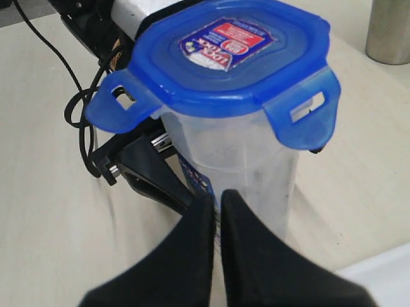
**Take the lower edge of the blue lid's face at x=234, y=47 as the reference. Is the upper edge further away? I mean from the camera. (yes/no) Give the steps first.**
Normal (right, down, forward): [-0.15, -0.65, -0.75]
Result: Yes.

